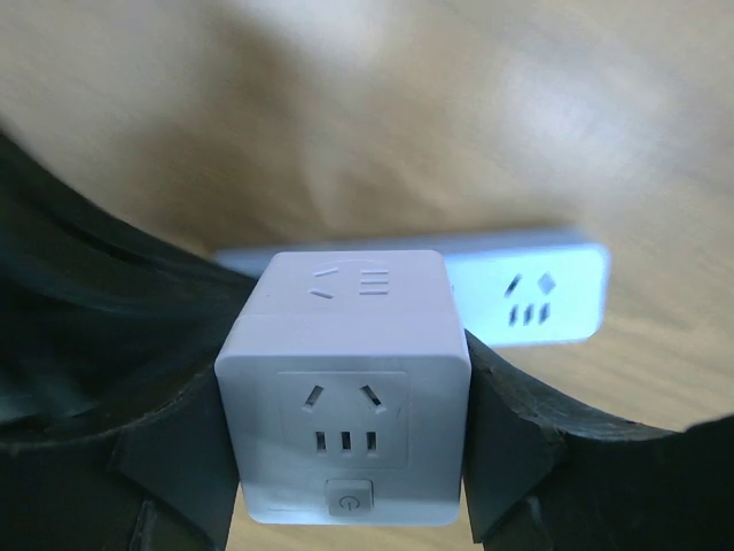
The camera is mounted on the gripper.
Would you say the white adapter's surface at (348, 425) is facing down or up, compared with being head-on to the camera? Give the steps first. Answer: Normal (right, down, forward): x=-0.04, y=0.40, z=-0.91
Result: Down
